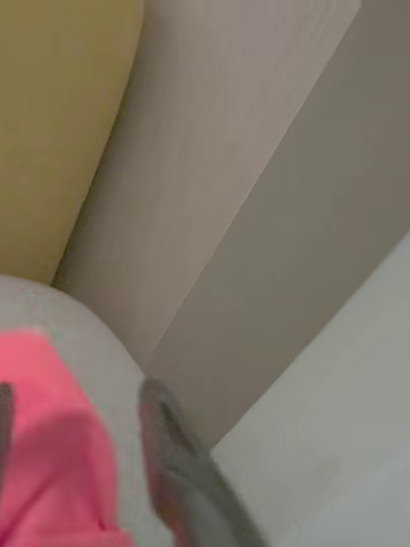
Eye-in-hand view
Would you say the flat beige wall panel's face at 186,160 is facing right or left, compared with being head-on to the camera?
Left.

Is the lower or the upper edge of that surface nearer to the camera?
Lower.

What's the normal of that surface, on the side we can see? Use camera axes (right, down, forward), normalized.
[-0.65, -0.09, -0.76]

